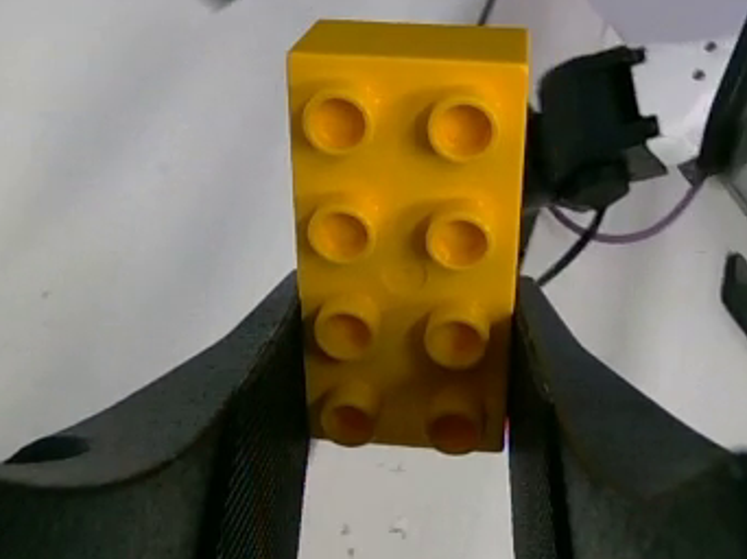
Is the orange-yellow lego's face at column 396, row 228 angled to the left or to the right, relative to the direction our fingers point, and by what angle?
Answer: To the left by 2°.
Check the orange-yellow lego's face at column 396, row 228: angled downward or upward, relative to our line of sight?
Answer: Downward.
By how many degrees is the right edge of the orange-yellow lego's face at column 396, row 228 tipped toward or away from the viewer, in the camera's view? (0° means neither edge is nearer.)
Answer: Toward the viewer by 6°.
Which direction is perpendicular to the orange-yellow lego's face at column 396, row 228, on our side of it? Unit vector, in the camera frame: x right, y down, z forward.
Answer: (-0.12, 0.50, -0.86)
